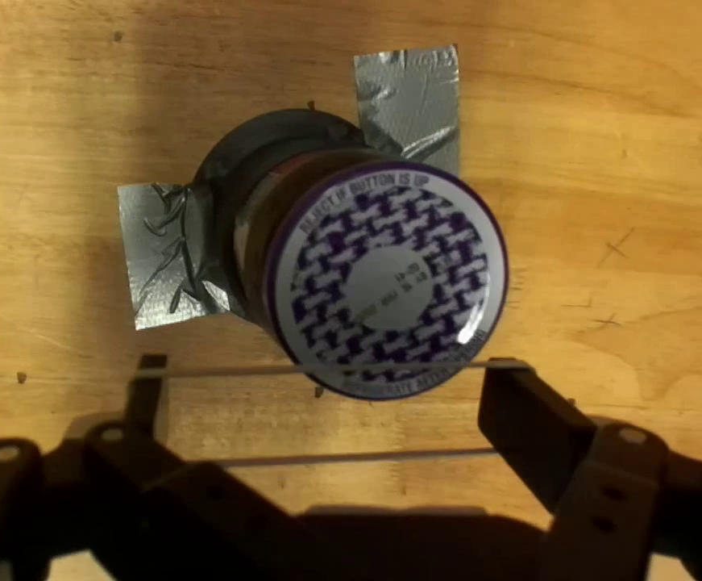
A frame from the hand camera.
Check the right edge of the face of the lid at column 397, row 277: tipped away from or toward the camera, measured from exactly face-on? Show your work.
Normal (right, down, forward): [0.25, 0.14, -0.96]
Result: away
